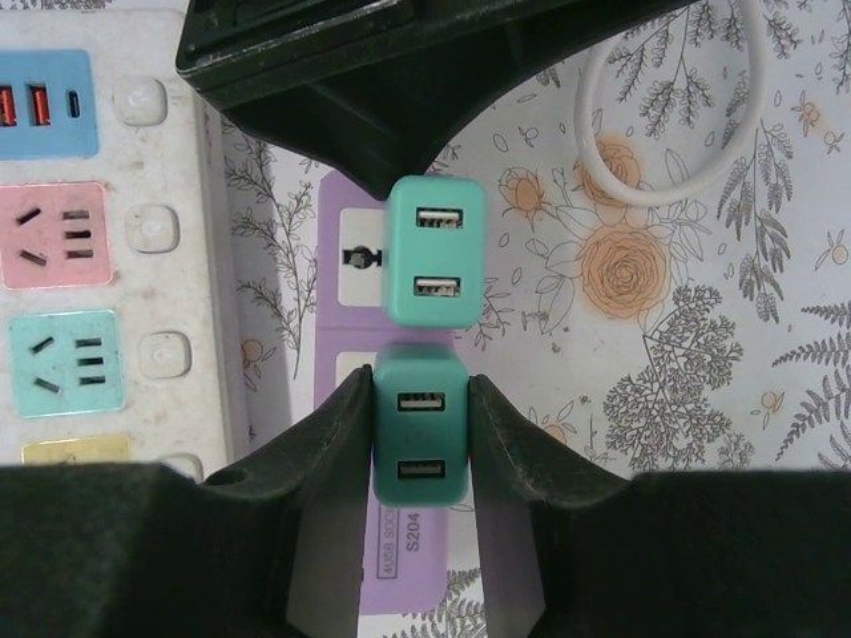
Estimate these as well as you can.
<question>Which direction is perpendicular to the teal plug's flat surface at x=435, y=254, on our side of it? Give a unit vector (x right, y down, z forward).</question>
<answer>(0.10, 0.06, -0.99)</answer>
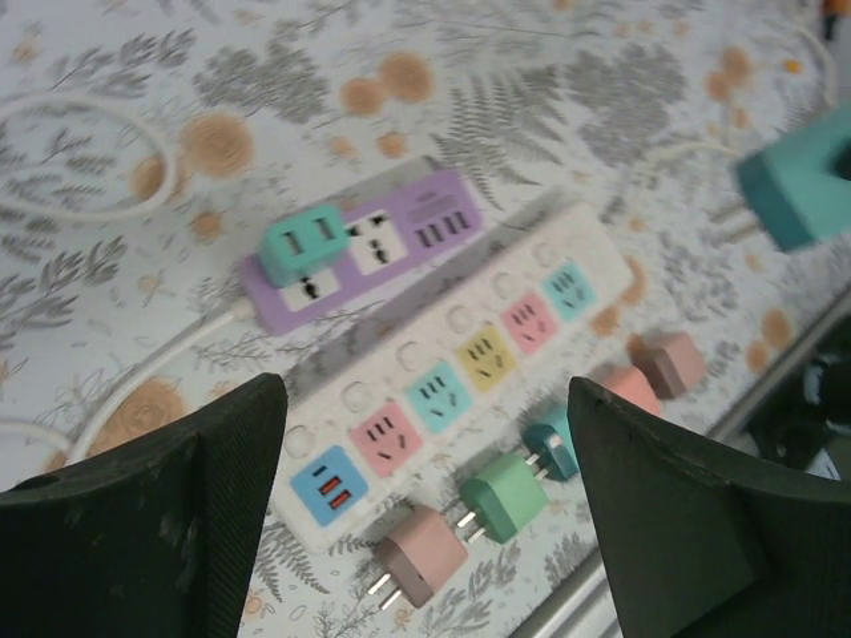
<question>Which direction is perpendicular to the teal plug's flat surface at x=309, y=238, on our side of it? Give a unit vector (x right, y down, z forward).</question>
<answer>(0.39, -0.15, -0.91)</answer>
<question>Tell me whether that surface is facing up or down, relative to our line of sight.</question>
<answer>Up</answer>
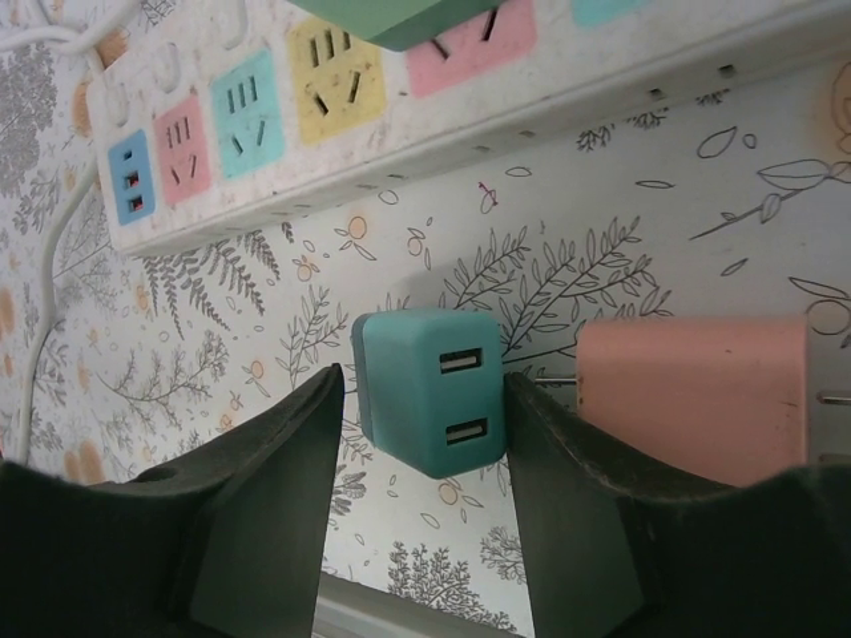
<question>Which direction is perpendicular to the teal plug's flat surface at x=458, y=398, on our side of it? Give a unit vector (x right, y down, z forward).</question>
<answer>(0.41, 0.05, -0.91)</answer>
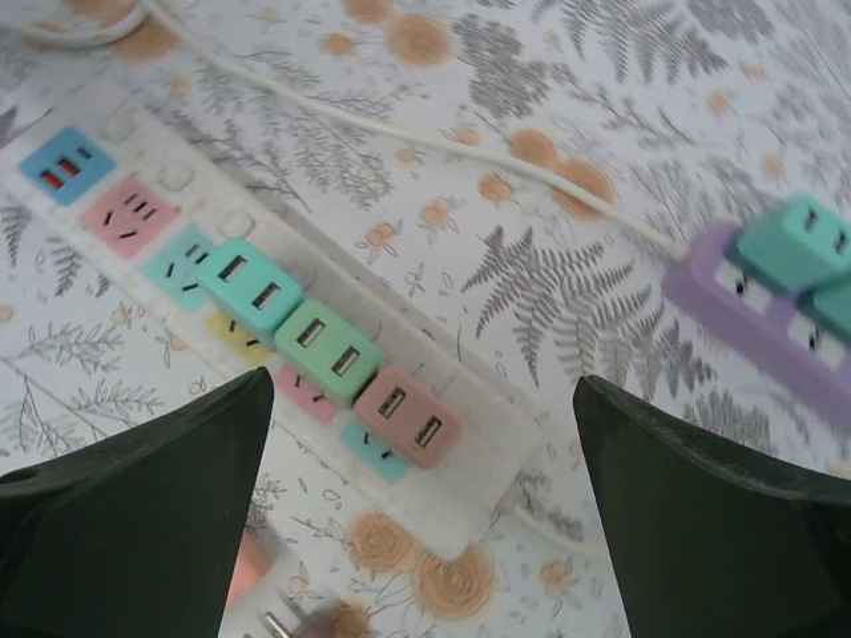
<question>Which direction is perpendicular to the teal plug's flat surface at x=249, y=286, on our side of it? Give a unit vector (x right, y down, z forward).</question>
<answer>(0.13, -0.26, -0.96)</answer>
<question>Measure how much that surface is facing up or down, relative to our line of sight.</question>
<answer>Up by 19°</answer>
